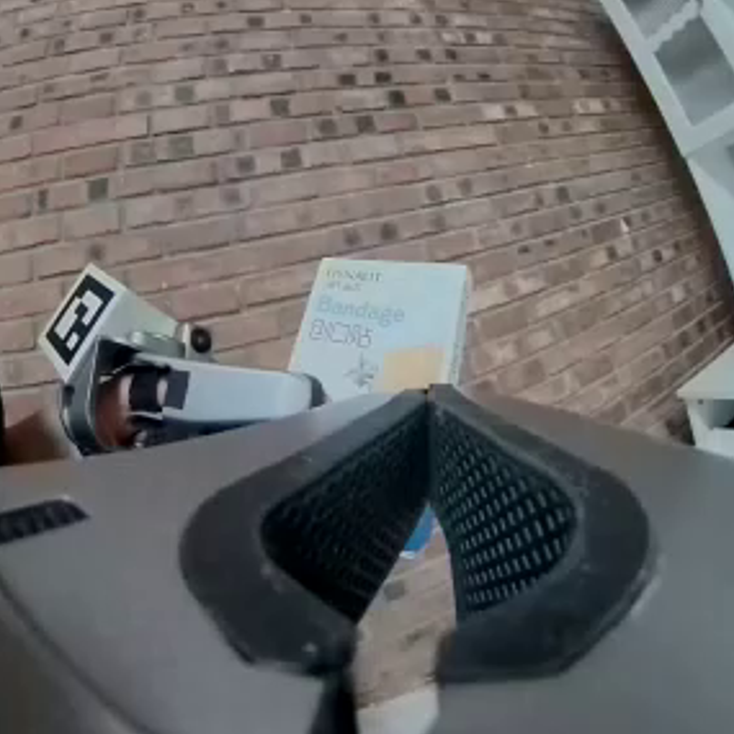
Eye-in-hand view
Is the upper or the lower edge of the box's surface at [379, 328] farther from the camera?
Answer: upper
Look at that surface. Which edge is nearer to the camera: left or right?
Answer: right
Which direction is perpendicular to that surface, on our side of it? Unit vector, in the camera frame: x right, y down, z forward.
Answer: [-0.44, -0.18, -0.88]
